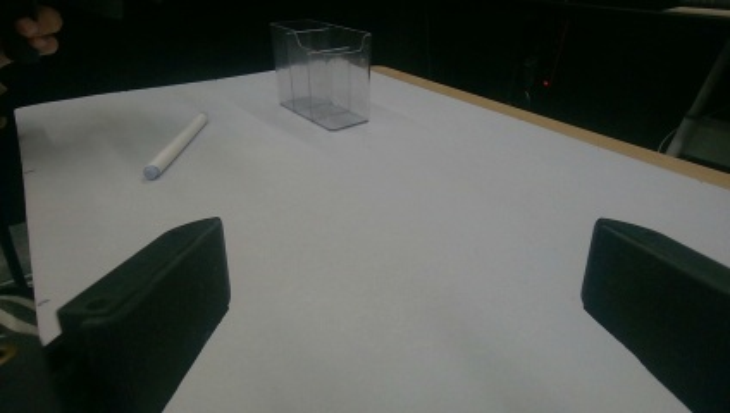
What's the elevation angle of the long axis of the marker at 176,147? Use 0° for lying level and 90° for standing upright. 0°
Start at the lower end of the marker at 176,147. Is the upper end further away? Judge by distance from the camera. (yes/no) yes
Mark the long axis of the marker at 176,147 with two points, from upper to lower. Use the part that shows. 206,116 and 144,179
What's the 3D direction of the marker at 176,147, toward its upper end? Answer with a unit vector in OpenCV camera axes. x=-0.03, y=-0.54, z=0.84
